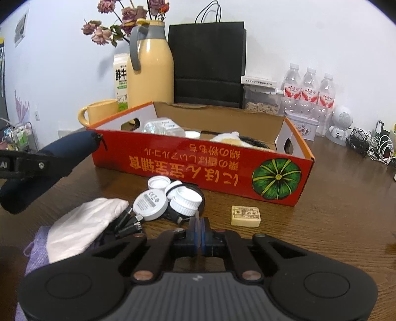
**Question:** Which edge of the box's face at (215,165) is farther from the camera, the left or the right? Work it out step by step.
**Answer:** Normal (right, down, forward): (-0.28, 0.47, -0.83)
Result: The left edge

